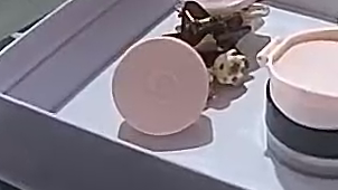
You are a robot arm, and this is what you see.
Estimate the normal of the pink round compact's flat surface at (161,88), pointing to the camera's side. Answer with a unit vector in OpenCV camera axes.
x=-0.10, y=0.11, z=-0.99

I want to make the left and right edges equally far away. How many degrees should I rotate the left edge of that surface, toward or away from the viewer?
turn it toward the viewer by 7 degrees

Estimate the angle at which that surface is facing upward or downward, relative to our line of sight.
downward by 6 degrees

